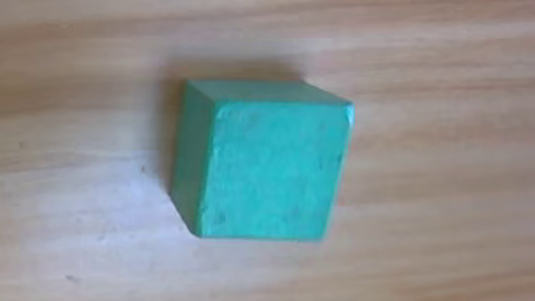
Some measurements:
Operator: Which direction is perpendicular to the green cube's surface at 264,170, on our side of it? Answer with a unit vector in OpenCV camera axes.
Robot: x=0.29, y=0.23, z=-0.93
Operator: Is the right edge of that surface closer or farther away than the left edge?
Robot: Farther away
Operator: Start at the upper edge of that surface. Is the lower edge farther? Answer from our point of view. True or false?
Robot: True
